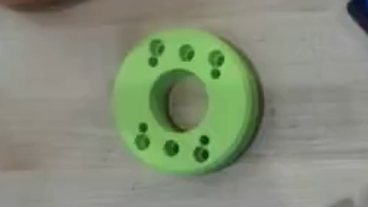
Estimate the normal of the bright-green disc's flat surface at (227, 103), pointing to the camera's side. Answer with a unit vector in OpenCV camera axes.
[-0.43, -0.12, -0.89]
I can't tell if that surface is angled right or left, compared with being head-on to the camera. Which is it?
left
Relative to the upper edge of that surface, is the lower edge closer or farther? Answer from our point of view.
closer
